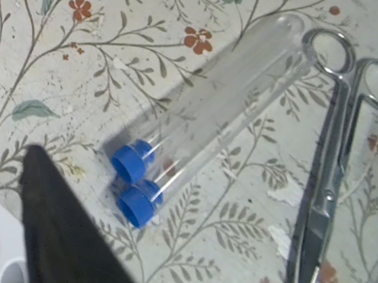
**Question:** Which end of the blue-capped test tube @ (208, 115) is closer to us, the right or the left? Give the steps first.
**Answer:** Ends: right (310, 21); left (114, 203)
Axis, left to right (right, down, forward): (0.63, -0.59, 0.50)
Result: Left

